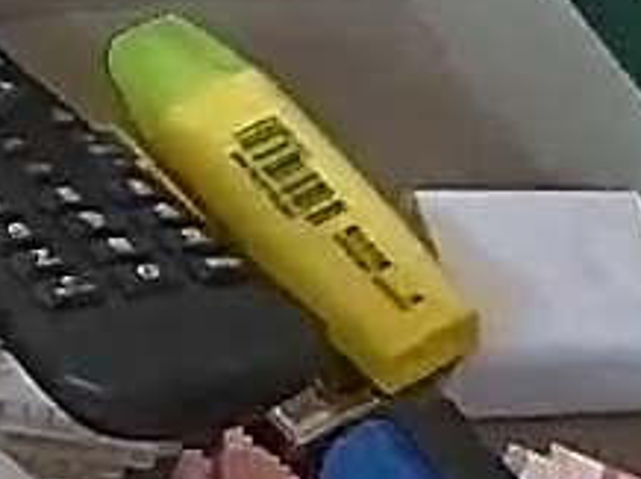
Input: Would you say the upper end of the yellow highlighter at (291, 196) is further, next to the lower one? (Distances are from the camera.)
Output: Yes
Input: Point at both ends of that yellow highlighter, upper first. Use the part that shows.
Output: (126, 25) and (451, 368)
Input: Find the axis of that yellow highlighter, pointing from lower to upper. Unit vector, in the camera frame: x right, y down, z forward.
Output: (-0.56, -0.58, 0.60)
